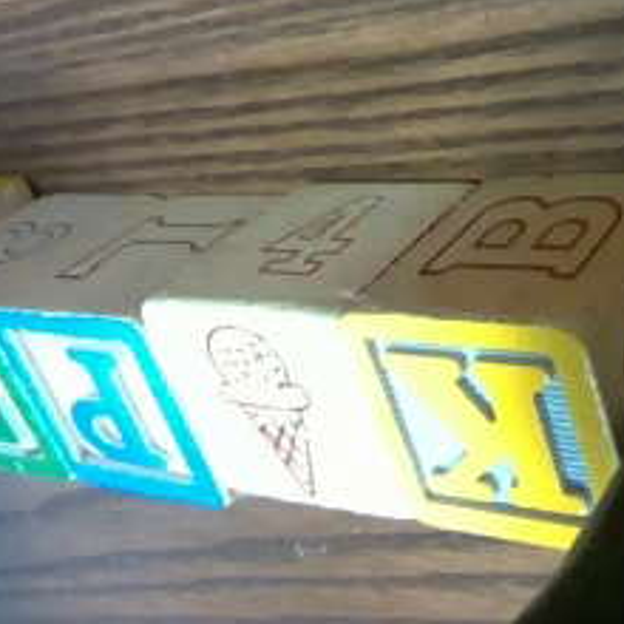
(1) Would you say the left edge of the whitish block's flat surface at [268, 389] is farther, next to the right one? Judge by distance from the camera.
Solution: yes
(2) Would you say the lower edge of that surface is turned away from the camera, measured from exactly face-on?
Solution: yes
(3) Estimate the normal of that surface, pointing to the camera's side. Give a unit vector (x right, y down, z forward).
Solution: (-0.63, 0.53, -0.56)
